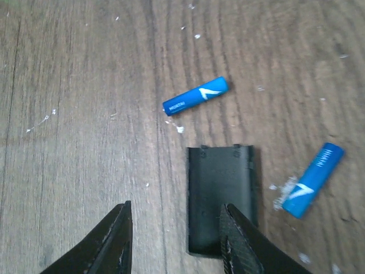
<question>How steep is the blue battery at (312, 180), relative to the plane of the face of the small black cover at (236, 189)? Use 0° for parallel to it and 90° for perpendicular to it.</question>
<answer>2°</answer>
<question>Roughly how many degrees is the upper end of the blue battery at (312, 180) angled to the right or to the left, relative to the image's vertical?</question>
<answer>right by 34°</answer>
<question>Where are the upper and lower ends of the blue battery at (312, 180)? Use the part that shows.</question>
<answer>(335, 145) and (290, 213)</answer>
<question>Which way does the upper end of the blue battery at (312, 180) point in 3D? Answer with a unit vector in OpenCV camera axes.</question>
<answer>x=0.56, y=-0.83, z=0.00</answer>
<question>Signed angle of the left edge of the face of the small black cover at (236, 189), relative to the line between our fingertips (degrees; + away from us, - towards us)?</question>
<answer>11</answer>
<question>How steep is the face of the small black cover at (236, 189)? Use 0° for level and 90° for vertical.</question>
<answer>6°</answer>
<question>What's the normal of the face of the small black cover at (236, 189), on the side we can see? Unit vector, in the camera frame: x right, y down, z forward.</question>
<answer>x=-0.20, y=-0.10, z=-0.97</answer>
